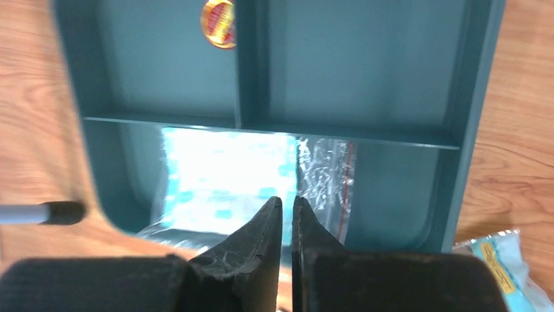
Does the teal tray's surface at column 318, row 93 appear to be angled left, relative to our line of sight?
Yes
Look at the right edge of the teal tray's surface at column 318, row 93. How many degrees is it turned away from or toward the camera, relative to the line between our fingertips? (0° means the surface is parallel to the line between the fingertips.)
Toward by 15 degrees
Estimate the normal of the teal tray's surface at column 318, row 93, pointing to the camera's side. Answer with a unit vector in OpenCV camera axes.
x=-0.34, y=0.29, z=-0.90
